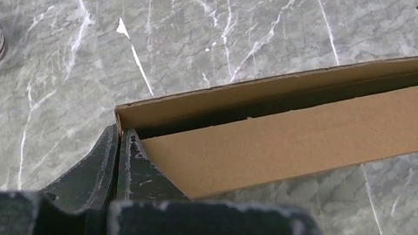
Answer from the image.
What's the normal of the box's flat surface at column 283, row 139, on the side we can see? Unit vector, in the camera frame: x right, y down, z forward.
x=0.20, y=-0.33, z=-0.92

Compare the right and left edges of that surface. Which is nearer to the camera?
left

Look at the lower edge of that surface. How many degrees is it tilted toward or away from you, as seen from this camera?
17° toward

